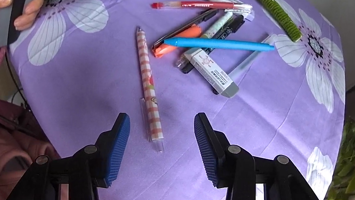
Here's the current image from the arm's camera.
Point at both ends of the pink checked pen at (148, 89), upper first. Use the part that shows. (140, 26) and (158, 152)
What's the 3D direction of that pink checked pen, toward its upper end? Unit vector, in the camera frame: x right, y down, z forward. [-0.20, -0.93, 0.32]
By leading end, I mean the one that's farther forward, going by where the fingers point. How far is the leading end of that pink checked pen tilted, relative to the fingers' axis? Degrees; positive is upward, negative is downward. 46
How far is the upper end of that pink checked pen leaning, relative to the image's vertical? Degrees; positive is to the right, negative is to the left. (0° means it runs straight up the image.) -8
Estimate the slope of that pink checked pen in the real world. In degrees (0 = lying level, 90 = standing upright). 0 degrees
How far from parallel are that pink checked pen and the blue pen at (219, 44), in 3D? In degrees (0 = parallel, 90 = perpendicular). 83 degrees
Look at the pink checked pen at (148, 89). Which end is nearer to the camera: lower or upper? the lower end
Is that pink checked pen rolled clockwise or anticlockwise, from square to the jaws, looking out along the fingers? anticlockwise
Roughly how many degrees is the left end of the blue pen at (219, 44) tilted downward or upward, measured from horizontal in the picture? 4 degrees upward
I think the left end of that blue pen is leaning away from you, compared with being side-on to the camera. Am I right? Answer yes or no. no
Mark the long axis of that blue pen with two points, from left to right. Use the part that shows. (163, 41) and (274, 48)
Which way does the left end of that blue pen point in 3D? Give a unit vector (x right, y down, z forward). [-0.98, 0.02, -0.19]
